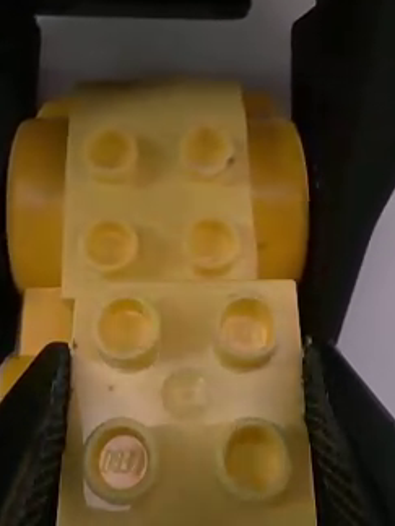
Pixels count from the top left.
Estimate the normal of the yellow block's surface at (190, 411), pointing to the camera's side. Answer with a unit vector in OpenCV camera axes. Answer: [0.02, -0.26, -0.96]
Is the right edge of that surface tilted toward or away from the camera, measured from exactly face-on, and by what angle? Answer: Away from the camera by 1 deg
